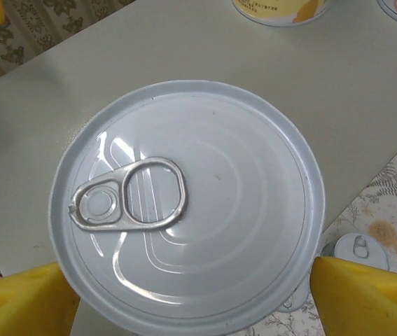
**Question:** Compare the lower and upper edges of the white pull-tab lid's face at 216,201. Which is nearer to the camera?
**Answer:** the lower edge

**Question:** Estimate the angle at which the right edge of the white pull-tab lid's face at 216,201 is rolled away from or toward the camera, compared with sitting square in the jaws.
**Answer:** 2 deg toward the camera

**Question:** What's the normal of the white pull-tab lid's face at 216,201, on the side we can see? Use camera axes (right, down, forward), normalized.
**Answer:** (-0.01, -0.33, -0.94)

